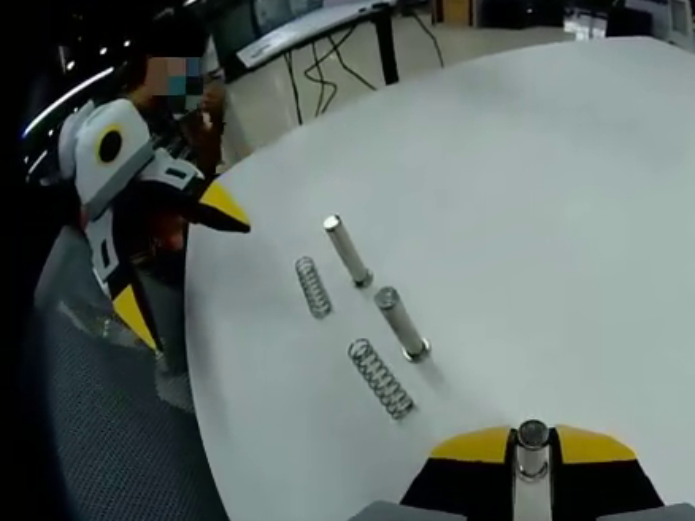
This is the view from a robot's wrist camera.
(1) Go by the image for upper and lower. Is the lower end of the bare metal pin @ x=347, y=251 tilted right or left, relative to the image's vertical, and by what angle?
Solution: right by 29 deg
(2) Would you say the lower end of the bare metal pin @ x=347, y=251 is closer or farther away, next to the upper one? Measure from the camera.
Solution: farther away
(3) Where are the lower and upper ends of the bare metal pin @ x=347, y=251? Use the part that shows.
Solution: x=367, y=285 and x=328, y=217
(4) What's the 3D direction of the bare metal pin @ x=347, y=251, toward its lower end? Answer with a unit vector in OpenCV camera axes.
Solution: [0.39, 0.64, 0.66]
